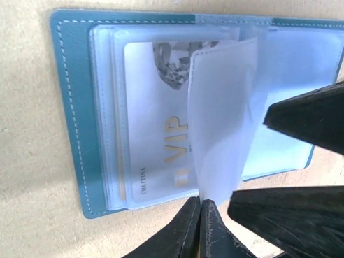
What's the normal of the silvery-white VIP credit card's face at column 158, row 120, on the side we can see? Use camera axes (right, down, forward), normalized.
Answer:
[0.31, 0.42, -0.85]
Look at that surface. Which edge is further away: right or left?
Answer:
the right edge
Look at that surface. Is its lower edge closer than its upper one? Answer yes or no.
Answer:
no
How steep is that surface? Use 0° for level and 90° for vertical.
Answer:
3 degrees
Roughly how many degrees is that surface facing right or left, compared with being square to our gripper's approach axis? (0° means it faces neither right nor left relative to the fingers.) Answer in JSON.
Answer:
{"direction": "right", "degrees": 26}
